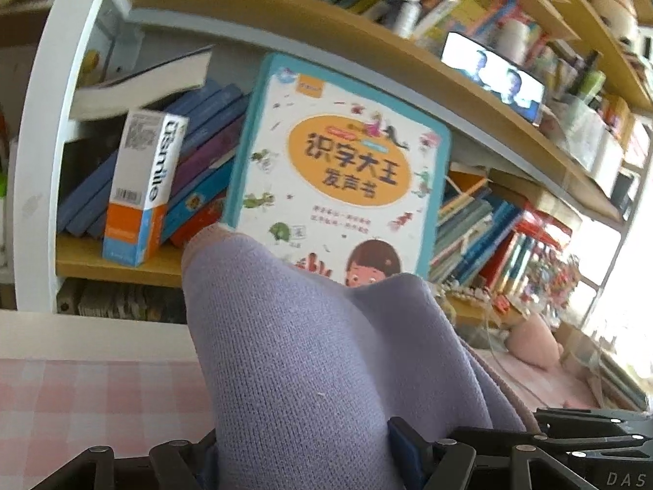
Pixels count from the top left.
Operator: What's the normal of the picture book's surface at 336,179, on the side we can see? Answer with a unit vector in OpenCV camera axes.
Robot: x=0.43, y=0.03, z=-0.90
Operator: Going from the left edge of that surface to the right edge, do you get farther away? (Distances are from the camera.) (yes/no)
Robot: yes
